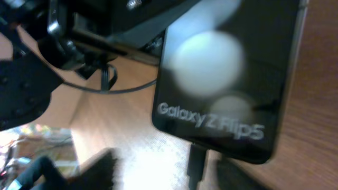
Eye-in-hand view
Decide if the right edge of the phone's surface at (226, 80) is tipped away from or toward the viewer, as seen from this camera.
Toward

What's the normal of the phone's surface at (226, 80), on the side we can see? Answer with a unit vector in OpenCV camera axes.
(-0.53, -0.04, -0.85)

